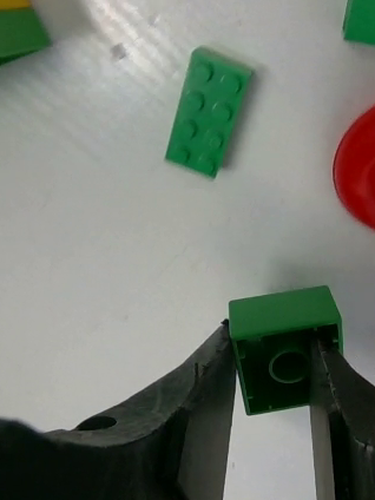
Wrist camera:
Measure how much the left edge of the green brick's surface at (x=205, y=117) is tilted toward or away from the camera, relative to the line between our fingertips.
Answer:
7° away
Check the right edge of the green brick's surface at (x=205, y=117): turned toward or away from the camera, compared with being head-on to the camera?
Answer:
toward
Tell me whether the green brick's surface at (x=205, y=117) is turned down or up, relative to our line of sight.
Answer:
down
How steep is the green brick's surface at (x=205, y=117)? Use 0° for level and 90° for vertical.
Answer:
4°
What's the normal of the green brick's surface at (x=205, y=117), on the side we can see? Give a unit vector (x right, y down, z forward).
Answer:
(-0.31, 0.48, -0.82)
